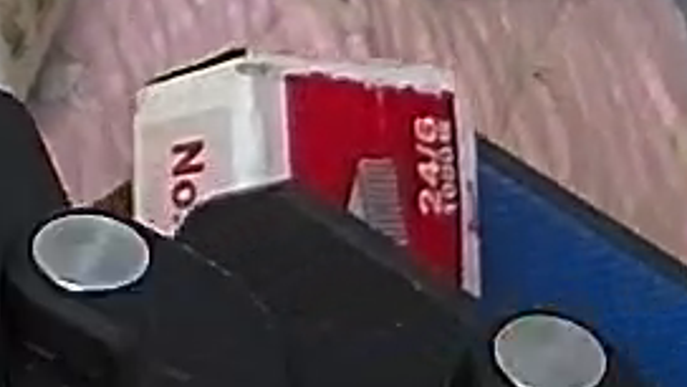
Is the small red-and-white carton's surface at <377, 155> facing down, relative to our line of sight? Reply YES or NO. NO
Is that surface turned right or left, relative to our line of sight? Right.
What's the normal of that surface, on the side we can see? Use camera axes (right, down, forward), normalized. (0.83, -0.08, -0.56)
